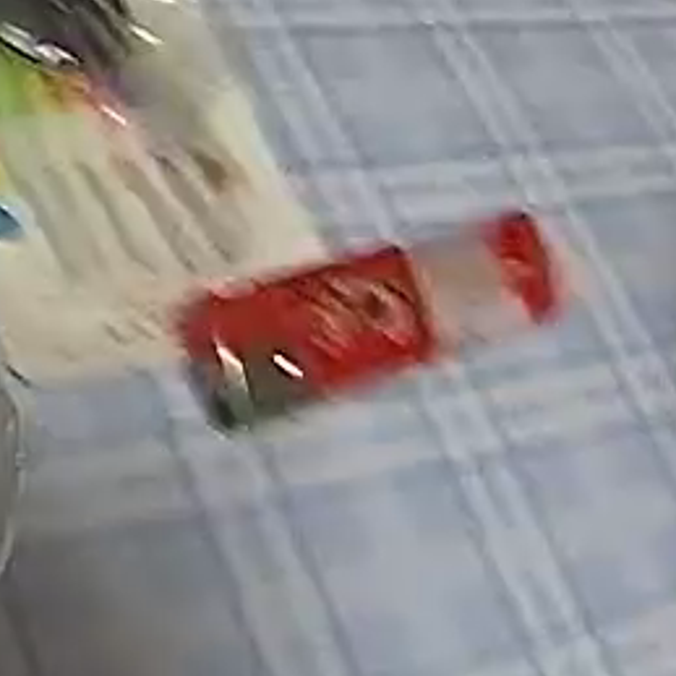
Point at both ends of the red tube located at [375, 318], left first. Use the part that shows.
[187, 375] and [562, 257]
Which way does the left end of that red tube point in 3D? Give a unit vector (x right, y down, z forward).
[-0.72, 0.21, -0.66]
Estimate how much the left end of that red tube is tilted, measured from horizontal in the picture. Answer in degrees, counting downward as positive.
17
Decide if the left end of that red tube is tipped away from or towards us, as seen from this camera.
Towards
